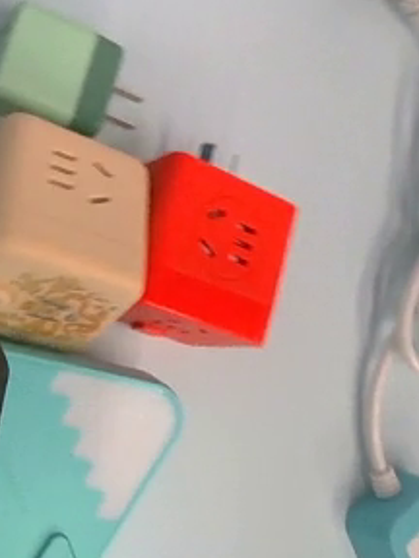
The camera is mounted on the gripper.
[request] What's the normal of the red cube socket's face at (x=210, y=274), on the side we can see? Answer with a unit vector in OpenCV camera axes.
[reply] [0.53, -0.05, -0.85]
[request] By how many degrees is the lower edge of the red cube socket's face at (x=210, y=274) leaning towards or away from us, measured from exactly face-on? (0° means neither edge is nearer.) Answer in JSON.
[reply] {"direction": "towards", "degrees": 4}
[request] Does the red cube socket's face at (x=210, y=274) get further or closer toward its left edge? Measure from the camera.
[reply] closer
